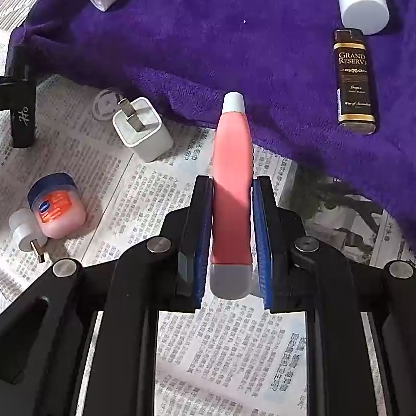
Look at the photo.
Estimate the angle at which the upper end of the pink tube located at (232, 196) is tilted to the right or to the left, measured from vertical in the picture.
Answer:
1° right.
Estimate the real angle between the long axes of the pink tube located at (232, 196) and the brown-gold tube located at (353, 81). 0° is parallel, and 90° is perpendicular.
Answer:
6°.
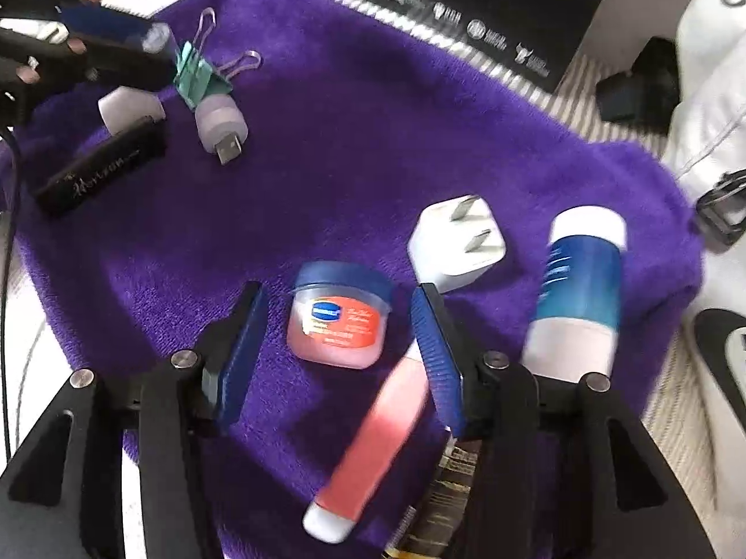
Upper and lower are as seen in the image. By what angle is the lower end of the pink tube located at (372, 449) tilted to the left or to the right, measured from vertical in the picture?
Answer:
34° left.
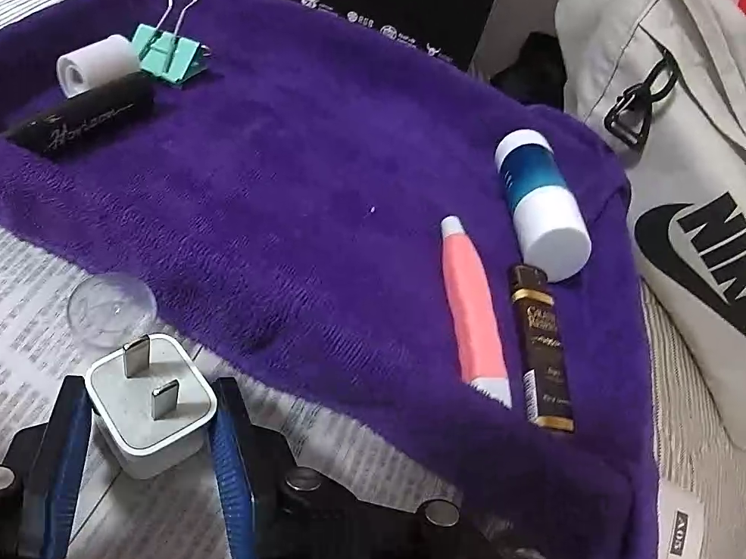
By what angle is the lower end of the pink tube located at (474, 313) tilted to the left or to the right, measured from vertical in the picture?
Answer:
13° right.
